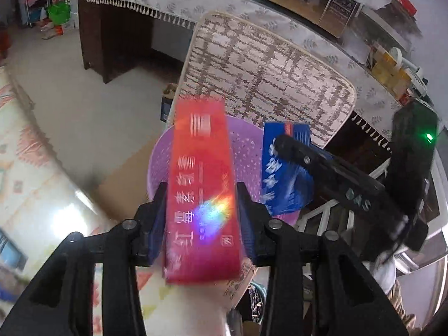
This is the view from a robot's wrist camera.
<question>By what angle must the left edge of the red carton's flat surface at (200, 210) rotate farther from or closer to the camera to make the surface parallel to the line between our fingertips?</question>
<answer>0°</answer>
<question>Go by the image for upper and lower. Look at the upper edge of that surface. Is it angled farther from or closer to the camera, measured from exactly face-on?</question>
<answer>farther from the camera</answer>
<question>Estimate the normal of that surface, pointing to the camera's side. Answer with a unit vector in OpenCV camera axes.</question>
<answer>x=0.11, y=-0.47, z=-0.88</answer>
